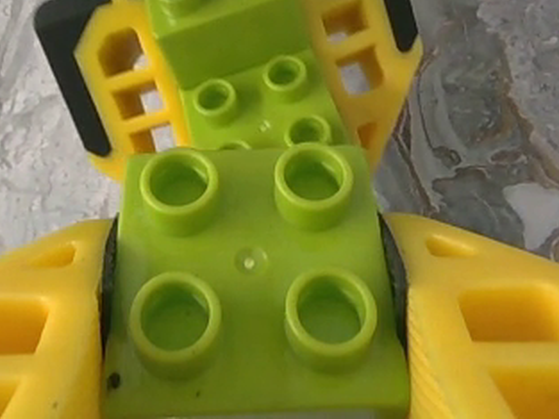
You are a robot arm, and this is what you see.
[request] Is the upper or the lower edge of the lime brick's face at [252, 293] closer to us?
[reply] lower
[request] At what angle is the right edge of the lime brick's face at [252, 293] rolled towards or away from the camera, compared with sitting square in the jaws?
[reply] towards by 3 degrees
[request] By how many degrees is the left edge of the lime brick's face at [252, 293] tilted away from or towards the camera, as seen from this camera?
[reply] away by 4 degrees
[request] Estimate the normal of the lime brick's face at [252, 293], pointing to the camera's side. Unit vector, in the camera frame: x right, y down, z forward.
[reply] (-0.03, -0.47, -0.88)
